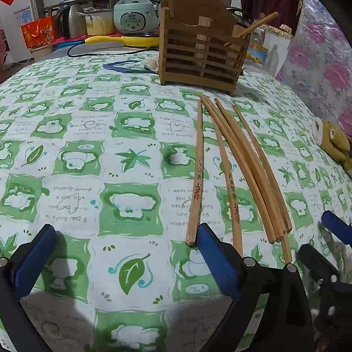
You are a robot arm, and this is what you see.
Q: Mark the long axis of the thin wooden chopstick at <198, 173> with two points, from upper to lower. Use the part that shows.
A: <198, 100> and <190, 246>
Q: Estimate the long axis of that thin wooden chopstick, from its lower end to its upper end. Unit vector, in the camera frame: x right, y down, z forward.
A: x=0.13, y=-0.76, z=0.64
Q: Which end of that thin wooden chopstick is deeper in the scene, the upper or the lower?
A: Upper.
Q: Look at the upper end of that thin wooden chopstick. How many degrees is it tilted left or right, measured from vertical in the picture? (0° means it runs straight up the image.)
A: 3 degrees right.
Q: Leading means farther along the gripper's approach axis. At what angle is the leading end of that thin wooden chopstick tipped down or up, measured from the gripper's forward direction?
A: 38 degrees up.
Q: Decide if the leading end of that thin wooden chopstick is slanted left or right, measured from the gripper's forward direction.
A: Right.
